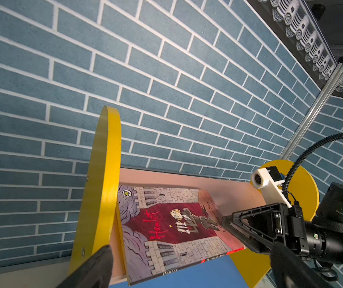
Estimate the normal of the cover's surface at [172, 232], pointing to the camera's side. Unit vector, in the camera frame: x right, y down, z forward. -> (0.38, -0.84, -0.38)
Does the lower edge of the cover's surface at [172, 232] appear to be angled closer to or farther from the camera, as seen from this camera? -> closer to the camera
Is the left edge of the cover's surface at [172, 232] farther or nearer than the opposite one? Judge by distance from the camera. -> nearer
